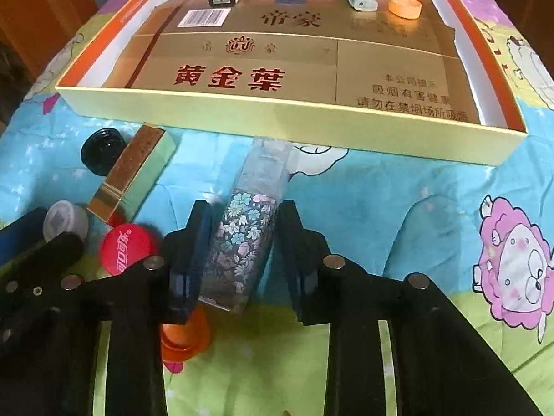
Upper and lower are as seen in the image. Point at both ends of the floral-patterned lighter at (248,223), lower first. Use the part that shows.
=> (222,308) and (272,137)
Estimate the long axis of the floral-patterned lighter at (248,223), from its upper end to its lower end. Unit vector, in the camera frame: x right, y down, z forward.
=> (-0.22, 0.91, -0.35)
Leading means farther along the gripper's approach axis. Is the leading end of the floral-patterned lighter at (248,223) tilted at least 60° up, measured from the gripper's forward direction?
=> no
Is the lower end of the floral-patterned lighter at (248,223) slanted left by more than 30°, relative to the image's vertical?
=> no
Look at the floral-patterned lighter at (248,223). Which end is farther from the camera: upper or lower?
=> the upper end
